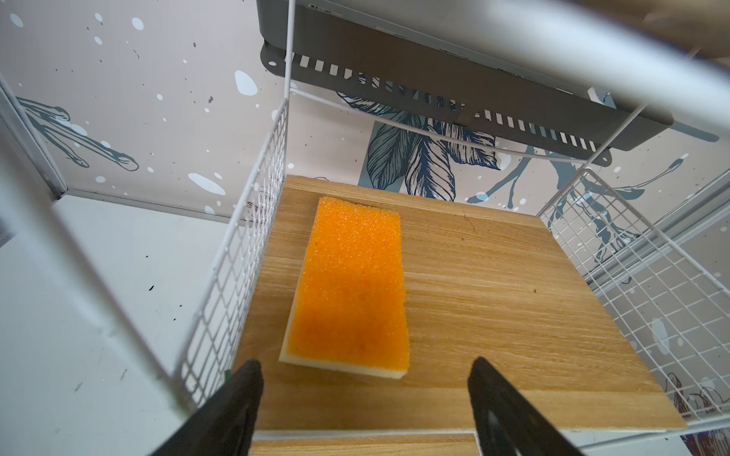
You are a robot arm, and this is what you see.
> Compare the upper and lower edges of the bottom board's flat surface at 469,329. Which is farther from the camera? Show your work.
Normal (right, down, forward): (0.22, -0.68, -0.69)
Result: Upper
